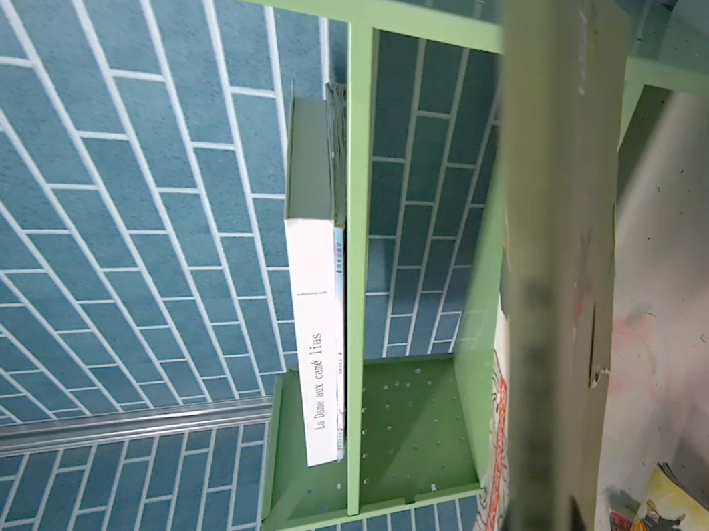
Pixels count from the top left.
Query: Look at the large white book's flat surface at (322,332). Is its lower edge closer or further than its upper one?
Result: further
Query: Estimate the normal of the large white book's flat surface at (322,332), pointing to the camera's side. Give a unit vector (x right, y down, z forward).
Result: (0.06, 0.67, -0.74)
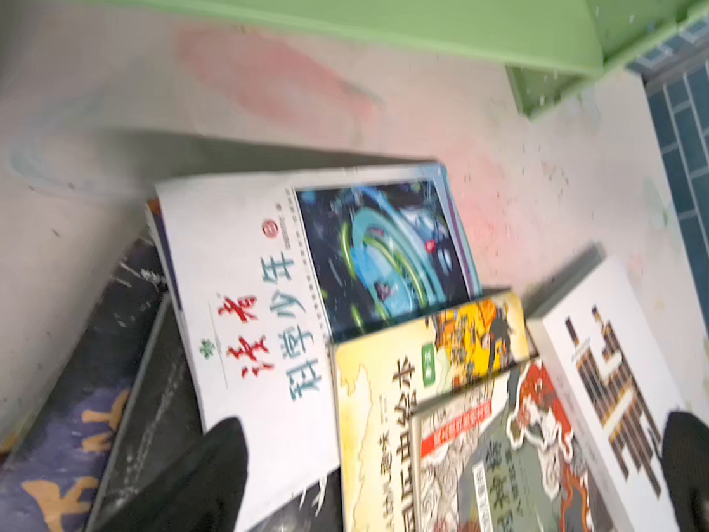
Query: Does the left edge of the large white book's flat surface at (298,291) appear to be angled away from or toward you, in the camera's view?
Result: toward
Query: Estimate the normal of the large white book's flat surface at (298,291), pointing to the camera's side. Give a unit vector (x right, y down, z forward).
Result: (0.58, -0.21, -0.79)
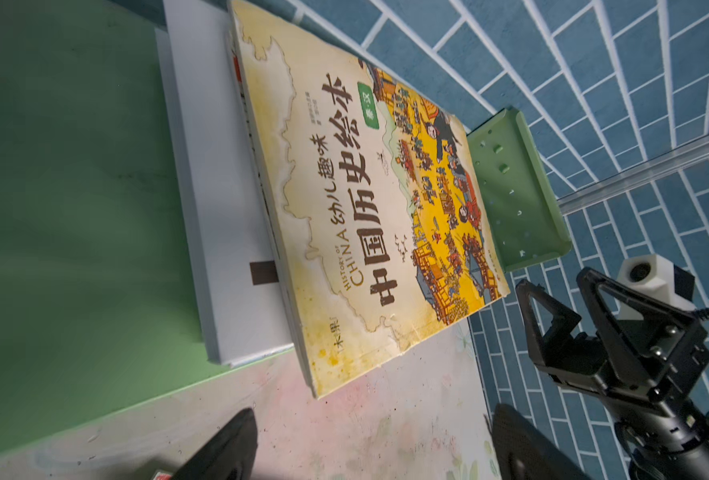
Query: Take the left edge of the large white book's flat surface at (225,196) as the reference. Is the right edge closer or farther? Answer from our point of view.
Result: farther
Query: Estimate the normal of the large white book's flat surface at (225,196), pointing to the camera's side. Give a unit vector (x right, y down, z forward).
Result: (0.59, -0.30, -0.75)
